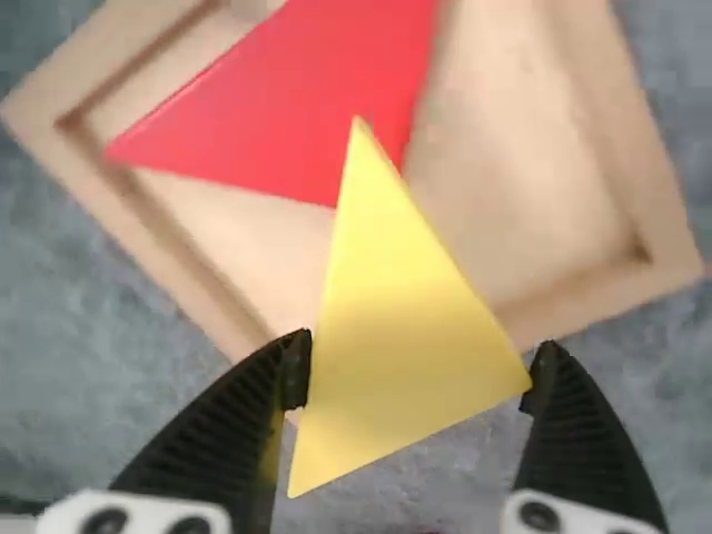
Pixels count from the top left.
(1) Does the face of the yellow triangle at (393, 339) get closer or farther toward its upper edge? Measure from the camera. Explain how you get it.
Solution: Normal (right, down, forward): x=-0.05, y=0.41, z=-0.91
Result: closer
